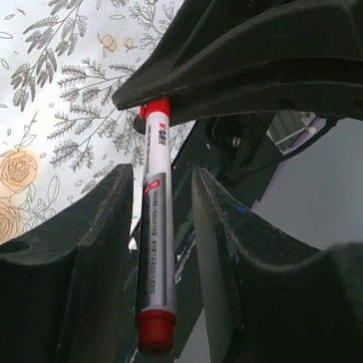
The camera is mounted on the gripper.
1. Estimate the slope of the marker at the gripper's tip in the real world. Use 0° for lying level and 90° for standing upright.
44 degrees
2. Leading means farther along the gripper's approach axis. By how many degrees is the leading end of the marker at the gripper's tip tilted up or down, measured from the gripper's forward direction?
down by 15 degrees
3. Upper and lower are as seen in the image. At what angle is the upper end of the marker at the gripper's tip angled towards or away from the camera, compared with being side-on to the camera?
away by 46 degrees
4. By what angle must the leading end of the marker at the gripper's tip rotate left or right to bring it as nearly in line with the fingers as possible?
turn it right by 1 degree
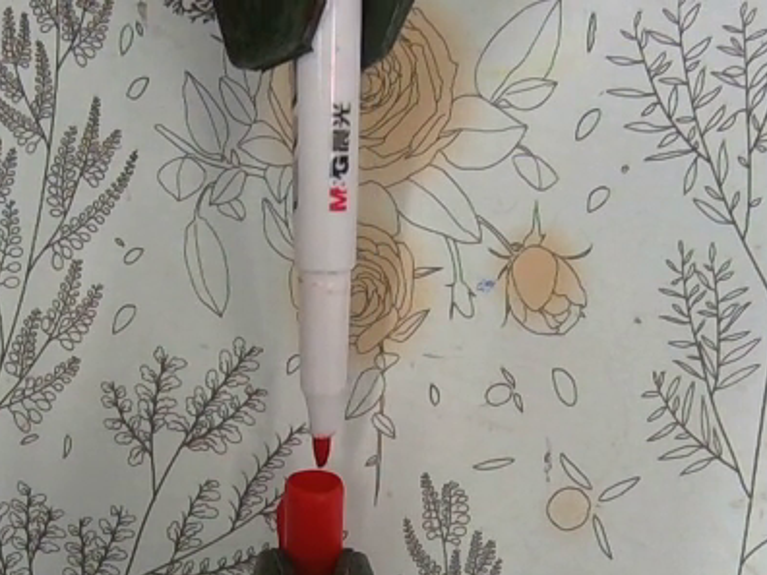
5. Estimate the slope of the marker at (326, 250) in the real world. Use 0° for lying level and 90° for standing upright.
24 degrees
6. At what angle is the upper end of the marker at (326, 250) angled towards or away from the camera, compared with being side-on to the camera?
towards by 11 degrees
